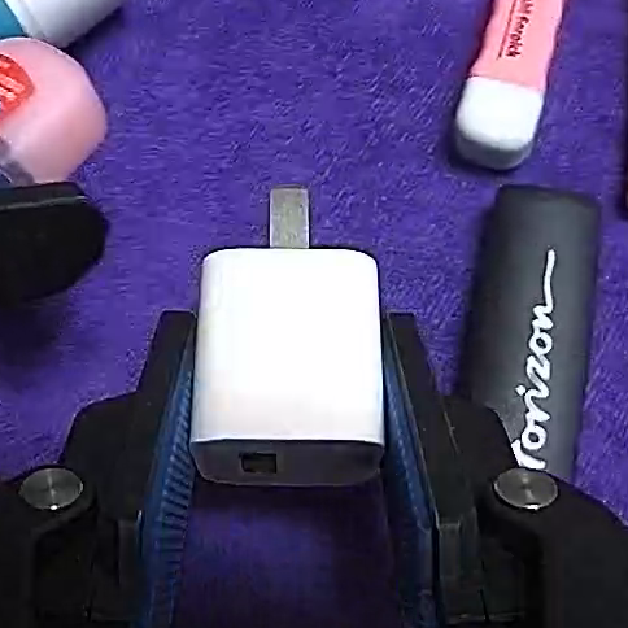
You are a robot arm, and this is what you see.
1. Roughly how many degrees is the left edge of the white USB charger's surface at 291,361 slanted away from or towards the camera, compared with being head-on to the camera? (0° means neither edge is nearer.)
away by 1°
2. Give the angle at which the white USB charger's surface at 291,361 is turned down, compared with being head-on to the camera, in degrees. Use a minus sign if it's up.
-21
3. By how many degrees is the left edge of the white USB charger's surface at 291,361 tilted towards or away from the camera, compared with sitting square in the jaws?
away by 2°
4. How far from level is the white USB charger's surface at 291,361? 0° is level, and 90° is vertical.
6°
